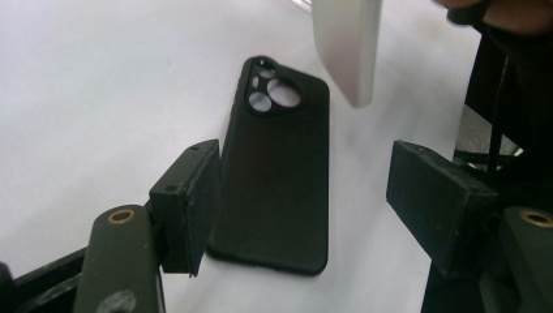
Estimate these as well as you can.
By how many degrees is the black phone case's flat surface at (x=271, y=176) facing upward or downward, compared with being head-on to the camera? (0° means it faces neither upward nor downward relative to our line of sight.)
24° up

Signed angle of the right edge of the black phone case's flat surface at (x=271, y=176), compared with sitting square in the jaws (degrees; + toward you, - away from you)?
-19

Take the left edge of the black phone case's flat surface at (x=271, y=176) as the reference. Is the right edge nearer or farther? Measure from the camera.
farther

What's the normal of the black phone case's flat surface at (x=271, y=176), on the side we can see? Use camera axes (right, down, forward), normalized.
(0.32, -0.46, -0.83)

